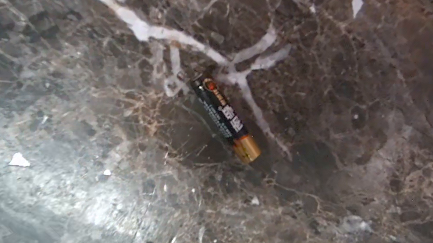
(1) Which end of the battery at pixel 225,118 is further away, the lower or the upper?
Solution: Lower.
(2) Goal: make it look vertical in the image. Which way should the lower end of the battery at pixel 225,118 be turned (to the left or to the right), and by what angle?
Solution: Turn it 34° left.
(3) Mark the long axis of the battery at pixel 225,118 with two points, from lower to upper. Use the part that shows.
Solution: 253,160 and 197,77
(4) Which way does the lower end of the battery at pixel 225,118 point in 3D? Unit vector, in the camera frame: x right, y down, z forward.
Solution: (0.58, 0.79, 0.22)
